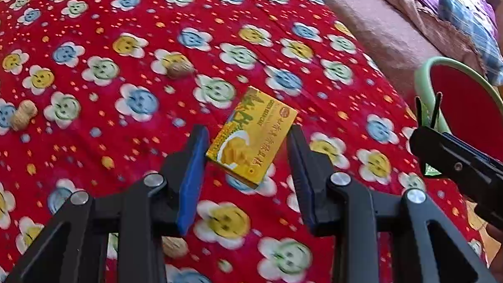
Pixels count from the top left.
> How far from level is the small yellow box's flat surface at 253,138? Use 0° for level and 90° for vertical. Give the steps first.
Normal (right, down, forward): [0.10, -0.27, -0.96]
Up: [0.20, -0.45, -0.87]
Result: 13 deg
